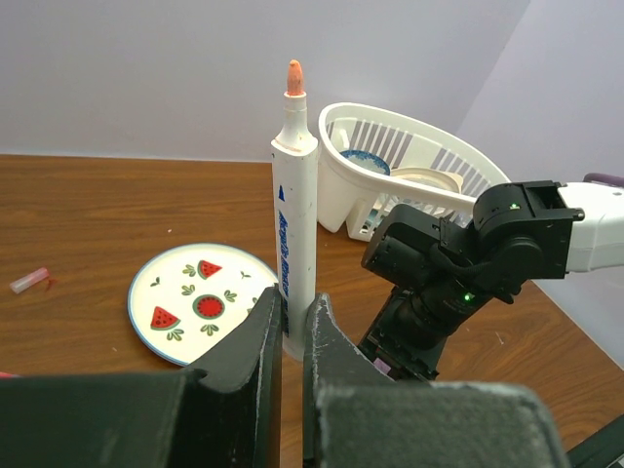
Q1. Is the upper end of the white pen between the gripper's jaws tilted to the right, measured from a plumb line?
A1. no

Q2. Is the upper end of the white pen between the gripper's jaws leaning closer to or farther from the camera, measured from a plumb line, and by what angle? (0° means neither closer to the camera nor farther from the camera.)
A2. farther by 3 deg

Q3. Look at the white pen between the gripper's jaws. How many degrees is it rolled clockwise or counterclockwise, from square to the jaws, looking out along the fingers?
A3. 0 deg

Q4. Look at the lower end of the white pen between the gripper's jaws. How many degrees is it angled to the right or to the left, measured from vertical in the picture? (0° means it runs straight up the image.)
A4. right by 1 deg

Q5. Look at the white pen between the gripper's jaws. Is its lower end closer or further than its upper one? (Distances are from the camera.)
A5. further

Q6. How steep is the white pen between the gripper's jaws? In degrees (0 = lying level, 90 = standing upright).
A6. 72 deg

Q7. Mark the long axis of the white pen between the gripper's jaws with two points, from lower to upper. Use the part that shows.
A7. (299, 359) and (292, 59)

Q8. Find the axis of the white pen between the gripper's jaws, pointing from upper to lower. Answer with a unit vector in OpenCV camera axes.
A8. (-0.01, 0.83, 0.55)

